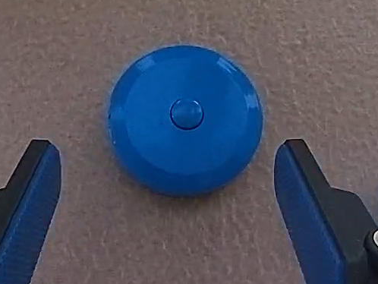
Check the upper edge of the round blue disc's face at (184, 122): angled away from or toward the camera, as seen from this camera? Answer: away
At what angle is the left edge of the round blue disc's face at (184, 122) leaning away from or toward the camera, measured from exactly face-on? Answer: 5° toward
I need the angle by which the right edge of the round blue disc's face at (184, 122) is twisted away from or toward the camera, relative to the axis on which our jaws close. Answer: 2° away
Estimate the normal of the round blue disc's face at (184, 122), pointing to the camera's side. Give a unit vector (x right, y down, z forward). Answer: (0.09, -0.24, -0.97)
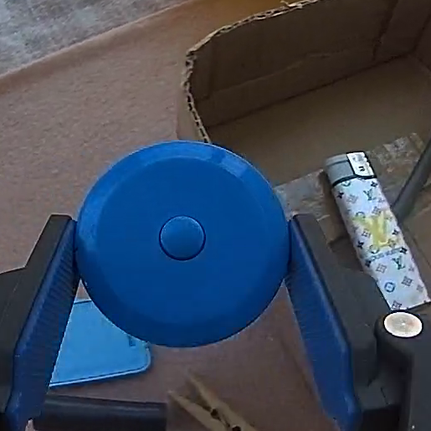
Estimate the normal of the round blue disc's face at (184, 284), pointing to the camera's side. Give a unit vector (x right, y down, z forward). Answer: (0.04, -0.10, -0.99)
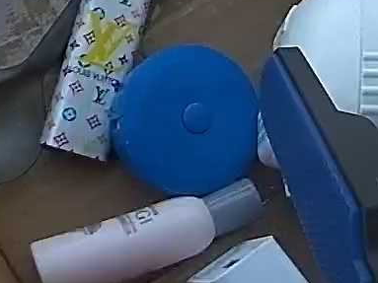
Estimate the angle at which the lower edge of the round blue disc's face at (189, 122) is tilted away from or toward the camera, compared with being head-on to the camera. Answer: 7° toward
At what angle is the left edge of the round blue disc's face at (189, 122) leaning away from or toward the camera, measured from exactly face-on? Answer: 22° toward
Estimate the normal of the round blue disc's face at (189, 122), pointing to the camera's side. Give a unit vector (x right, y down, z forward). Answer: (0.37, -0.08, -0.92)
